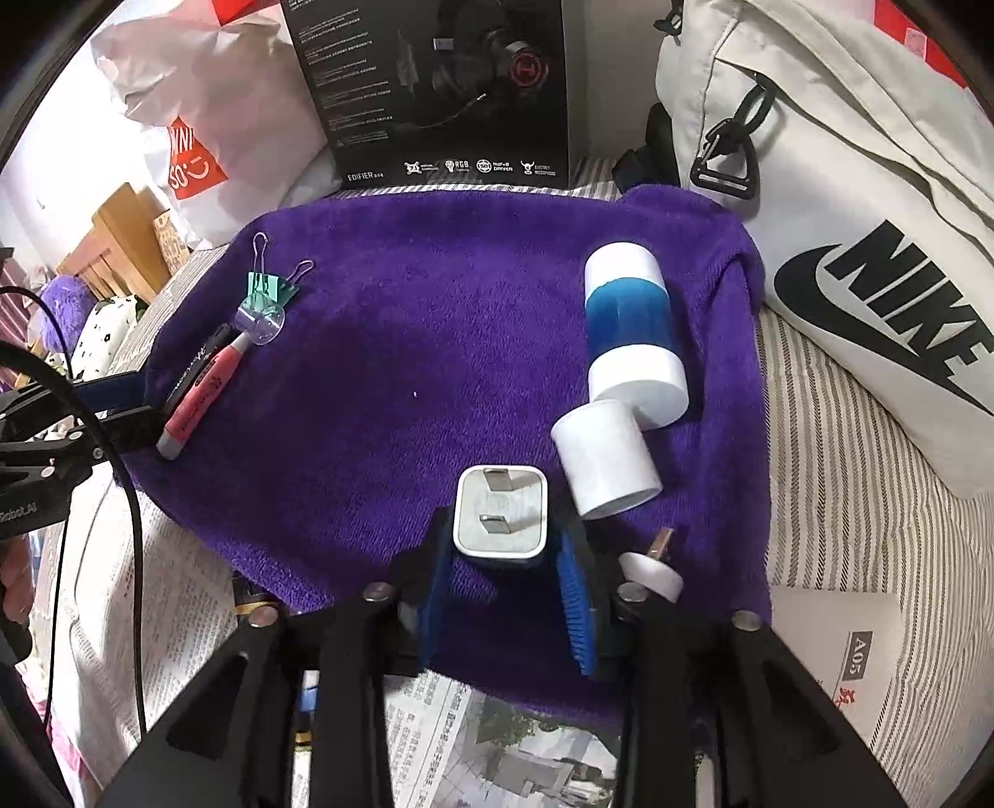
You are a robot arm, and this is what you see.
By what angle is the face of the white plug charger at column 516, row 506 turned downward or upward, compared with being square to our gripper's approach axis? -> 44 deg up.
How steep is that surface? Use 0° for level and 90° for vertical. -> 4 deg.
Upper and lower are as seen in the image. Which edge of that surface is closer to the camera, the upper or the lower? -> Lower.
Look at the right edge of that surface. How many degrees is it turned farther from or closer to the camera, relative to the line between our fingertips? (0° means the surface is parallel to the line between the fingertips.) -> 3 deg closer.
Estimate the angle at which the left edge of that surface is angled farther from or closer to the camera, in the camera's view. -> 1 deg farther.
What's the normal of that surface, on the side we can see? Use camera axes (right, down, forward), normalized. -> x=-0.07, y=-0.53, z=-0.85
